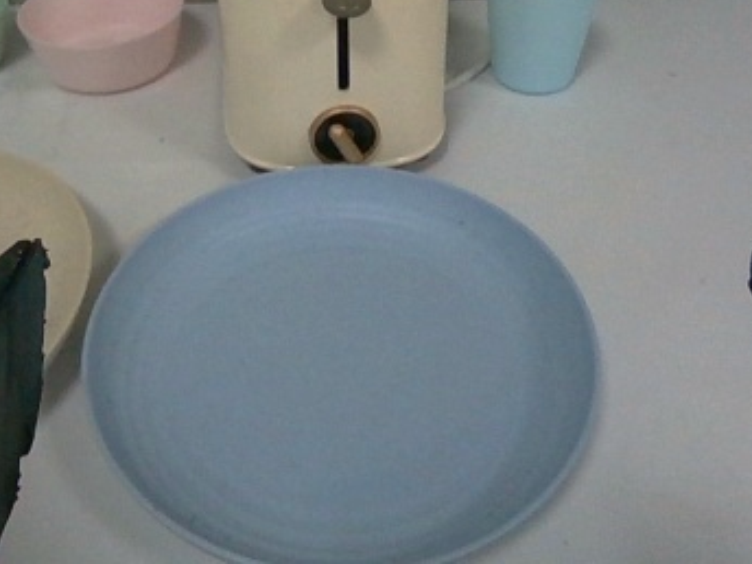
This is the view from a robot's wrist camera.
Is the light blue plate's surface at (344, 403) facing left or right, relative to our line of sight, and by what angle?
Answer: Right by 1°.
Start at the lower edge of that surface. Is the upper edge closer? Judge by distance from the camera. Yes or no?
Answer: No.
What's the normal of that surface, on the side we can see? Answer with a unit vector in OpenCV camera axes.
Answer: x=0.04, y=-0.70, z=-0.72
